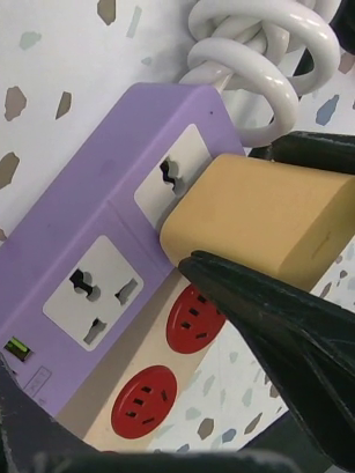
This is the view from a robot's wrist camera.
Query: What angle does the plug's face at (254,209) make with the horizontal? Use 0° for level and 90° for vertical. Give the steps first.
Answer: Normal (right, down, forward): (-0.32, -0.57, -0.76)
Up: (0.74, 0.28, -0.62)
Result: 86 deg
